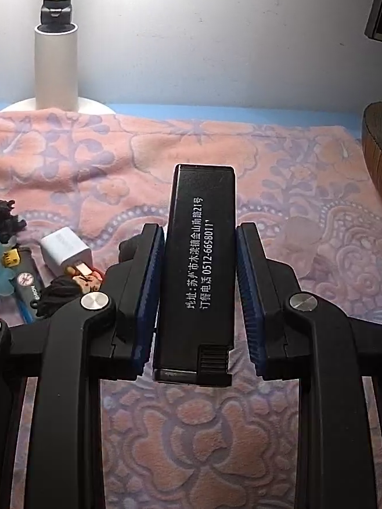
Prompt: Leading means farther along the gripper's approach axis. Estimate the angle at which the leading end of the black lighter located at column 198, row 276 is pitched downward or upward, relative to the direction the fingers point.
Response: up by 28°

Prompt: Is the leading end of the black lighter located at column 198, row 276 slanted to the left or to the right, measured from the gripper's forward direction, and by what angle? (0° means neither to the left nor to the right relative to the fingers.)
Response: right by 3°

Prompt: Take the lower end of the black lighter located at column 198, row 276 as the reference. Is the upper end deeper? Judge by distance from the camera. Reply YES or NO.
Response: YES

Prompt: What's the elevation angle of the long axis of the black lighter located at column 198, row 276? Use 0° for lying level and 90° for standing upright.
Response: 10°

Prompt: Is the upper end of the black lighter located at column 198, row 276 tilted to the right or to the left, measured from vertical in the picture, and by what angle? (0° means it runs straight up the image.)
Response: right by 2°

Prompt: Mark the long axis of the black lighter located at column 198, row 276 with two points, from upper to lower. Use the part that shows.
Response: column 202, row 164 and column 194, row 385

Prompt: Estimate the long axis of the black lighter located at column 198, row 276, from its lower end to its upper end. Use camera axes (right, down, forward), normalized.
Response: x=0.05, y=-0.88, z=0.48

